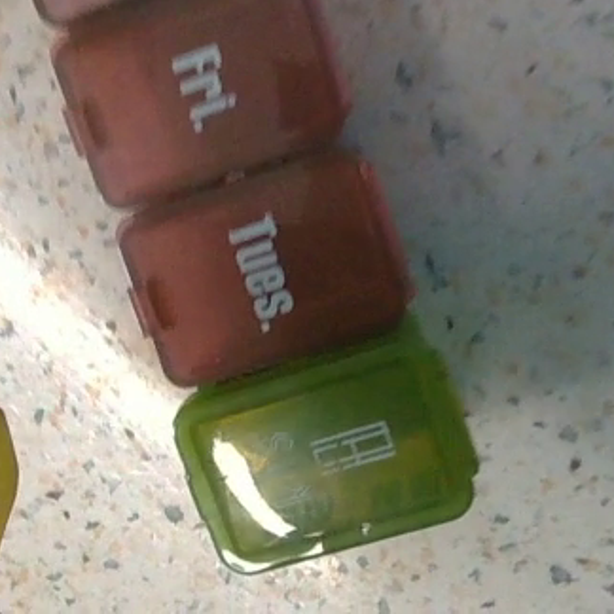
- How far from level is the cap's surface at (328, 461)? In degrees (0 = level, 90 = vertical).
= 4 degrees
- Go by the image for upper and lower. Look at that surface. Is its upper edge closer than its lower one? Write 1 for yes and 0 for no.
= 1
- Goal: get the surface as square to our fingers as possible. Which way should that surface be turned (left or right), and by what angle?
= turn it right by 5 degrees
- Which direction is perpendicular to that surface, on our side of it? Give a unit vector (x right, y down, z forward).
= (-0.10, 0.20, -0.98)
